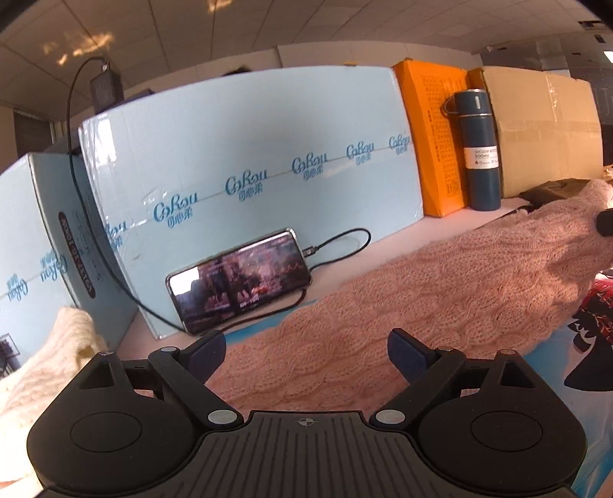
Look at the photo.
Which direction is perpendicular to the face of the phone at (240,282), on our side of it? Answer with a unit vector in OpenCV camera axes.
x=0.32, y=-0.13, z=-0.94
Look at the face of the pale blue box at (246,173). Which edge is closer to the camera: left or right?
the left edge
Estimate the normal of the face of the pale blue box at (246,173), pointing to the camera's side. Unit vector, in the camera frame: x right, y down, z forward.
x=0.47, y=0.15, z=-0.87
